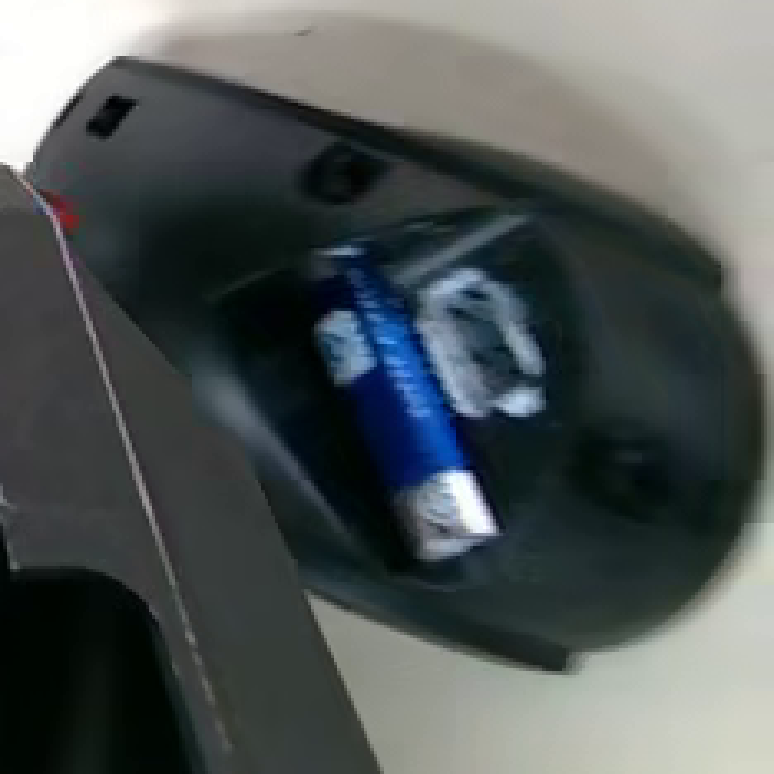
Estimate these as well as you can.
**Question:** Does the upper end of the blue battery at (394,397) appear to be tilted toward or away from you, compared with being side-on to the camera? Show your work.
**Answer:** Ends: upper (330,250); lower (463,556)
Axis, lower to upper (right, down, forward): [-0.33, -0.91, 0.24]
Result: Away.

